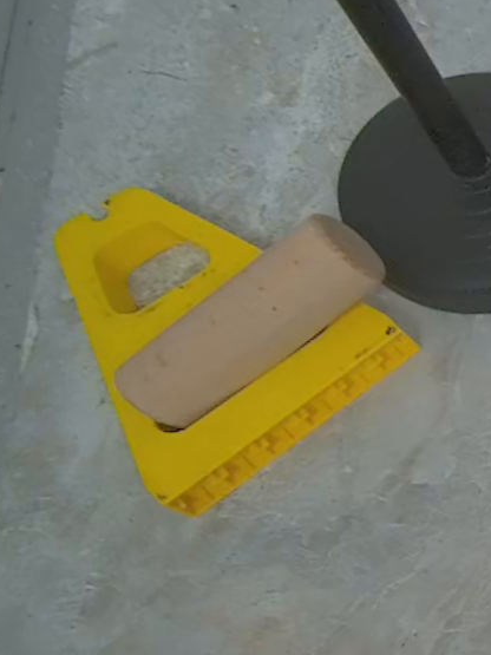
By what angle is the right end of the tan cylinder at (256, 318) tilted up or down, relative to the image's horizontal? up by 39°
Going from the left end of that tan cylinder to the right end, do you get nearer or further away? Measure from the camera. nearer
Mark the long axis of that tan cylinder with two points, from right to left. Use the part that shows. (358, 235) and (141, 412)
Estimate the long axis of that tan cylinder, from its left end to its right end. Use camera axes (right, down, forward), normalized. (0.63, -0.67, -0.40)
